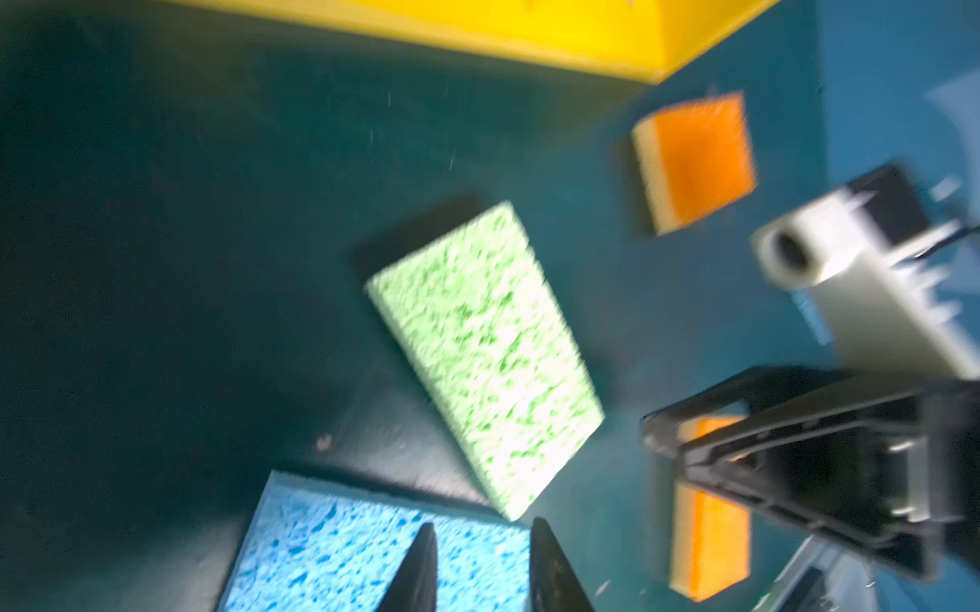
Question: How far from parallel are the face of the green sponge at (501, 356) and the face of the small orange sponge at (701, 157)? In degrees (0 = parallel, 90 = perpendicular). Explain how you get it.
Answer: Normal (right, down, forward): [0.49, -0.03, -0.87]
Other normal: [0.48, -0.04, -0.87]
Result: 1 degree

